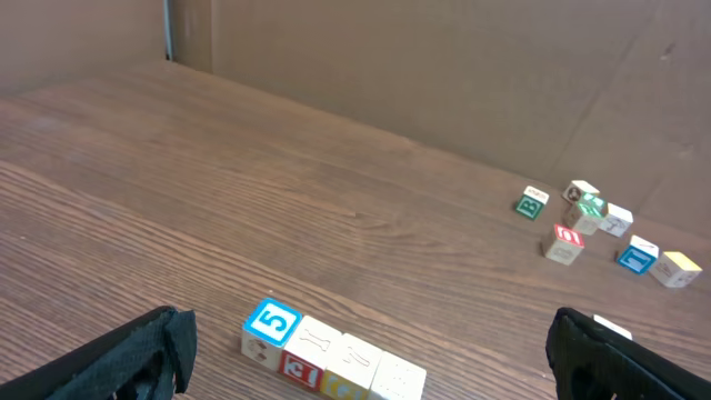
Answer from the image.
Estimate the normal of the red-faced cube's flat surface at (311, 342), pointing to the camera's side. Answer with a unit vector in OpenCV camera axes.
(0.22, -0.79, -0.58)
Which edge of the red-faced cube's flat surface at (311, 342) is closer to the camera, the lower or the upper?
lower
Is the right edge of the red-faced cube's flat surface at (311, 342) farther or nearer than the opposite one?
farther
